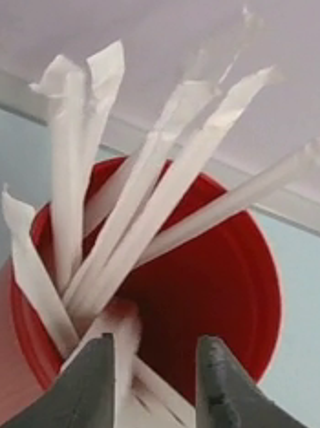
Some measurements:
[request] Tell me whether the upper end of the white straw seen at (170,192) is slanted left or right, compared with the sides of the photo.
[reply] right
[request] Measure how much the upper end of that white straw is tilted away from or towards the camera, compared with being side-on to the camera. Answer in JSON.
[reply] {"direction": "towards", "degrees": 30}
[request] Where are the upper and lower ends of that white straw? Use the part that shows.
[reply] (264,59) and (79,319)
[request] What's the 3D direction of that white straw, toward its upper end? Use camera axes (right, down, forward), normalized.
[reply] (0.50, -0.70, -0.50)
